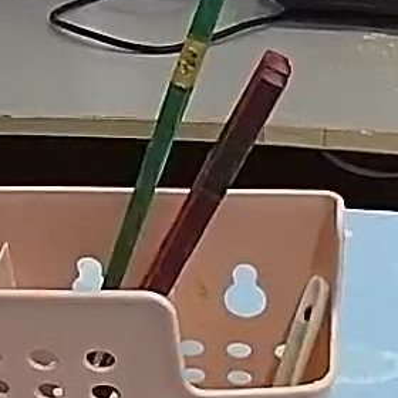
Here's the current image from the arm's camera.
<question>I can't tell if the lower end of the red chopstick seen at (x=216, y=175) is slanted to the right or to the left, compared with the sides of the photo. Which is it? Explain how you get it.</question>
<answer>Ends: lower (x=149, y=296); upper (x=283, y=54)
Result: left</answer>
